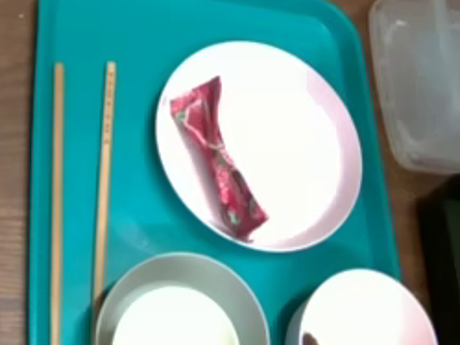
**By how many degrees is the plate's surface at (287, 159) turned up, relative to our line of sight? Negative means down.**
23

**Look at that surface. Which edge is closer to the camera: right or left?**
The left edge

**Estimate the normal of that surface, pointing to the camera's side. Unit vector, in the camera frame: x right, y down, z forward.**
(0.38, -0.33, -0.86)

